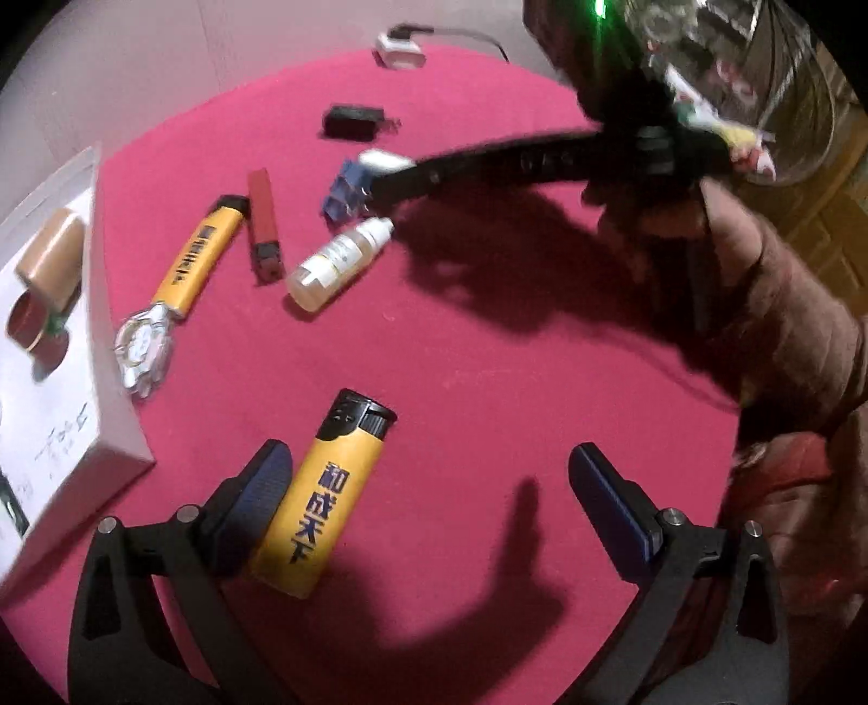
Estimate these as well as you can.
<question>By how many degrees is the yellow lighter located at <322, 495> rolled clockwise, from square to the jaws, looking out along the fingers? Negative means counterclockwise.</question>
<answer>29</answer>
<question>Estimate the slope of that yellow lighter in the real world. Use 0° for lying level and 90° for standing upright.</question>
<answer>1°.</answer>
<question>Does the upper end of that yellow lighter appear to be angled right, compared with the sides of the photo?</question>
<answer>Yes.</answer>
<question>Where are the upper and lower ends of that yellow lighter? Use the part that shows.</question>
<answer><369, 397> and <278, 591></answer>
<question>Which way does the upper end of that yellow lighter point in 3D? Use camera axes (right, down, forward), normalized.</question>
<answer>(0.37, -0.82, 0.44)</answer>
